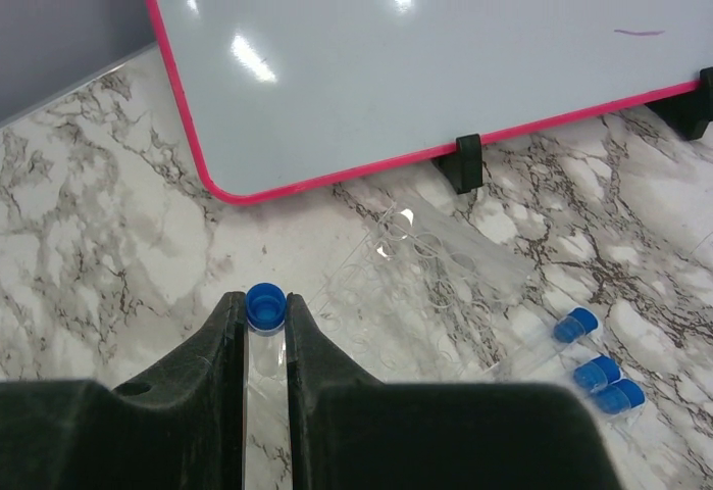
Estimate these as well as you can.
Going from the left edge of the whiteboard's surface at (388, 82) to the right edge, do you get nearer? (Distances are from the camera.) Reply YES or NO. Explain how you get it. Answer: Normal (right, down, forward): x=0.22, y=0.30, z=-0.93
Result: NO
